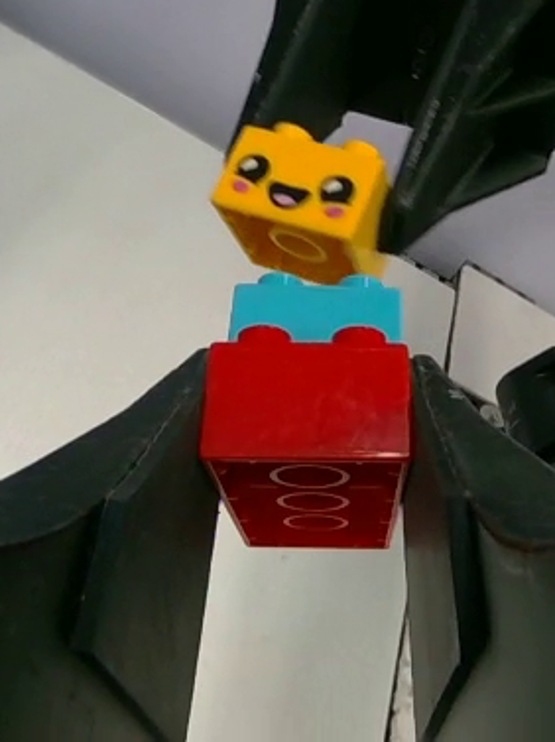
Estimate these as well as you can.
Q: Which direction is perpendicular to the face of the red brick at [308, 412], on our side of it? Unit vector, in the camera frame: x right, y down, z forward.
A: [-0.10, -0.29, -0.95]
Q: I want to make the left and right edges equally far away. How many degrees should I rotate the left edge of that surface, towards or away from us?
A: Turn it towards us by 4°
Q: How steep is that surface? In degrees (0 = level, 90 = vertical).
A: 37°
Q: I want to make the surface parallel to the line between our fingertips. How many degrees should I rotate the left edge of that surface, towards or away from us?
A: Turn it towards us by 2°
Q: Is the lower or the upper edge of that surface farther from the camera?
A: Upper
